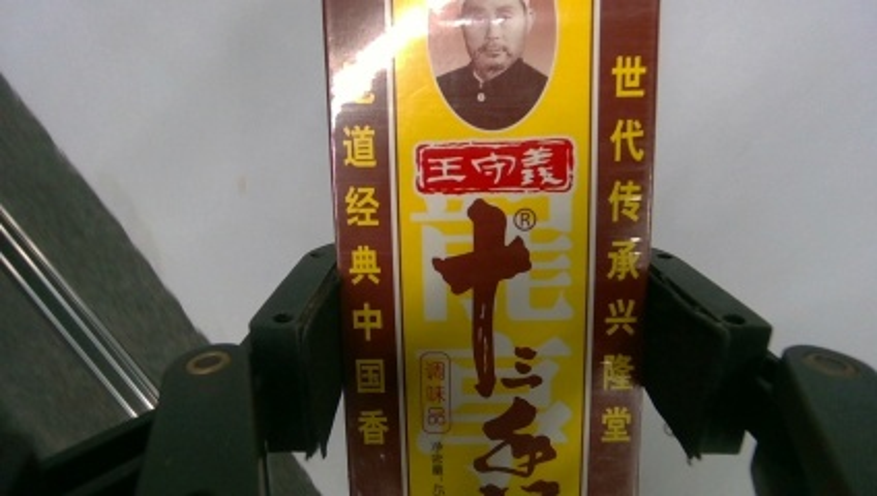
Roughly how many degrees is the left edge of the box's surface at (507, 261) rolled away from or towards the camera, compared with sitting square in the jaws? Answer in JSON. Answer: {"direction": "away", "degrees": 1}
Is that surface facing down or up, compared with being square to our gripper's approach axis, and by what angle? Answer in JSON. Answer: {"direction": "up", "degrees": 7}
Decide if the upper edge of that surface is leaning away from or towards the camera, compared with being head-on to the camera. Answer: towards
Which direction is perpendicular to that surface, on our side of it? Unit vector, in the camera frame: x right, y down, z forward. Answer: x=-0.01, y=0.19, z=-0.98
